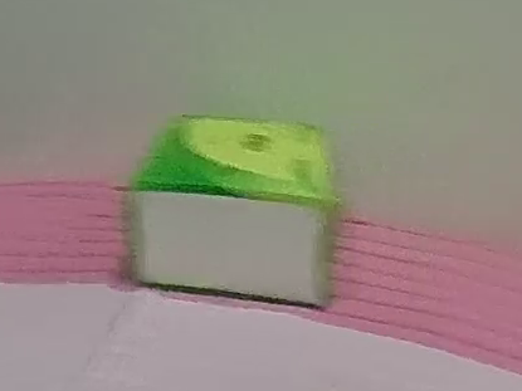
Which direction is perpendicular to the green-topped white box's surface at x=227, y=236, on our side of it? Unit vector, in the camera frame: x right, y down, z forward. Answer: x=-0.06, y=0.32, z=-0.95
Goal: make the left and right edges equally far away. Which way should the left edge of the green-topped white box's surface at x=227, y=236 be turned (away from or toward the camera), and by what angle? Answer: Turn it toward the camera by 6°
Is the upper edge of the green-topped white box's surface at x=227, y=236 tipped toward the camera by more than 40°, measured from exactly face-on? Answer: No
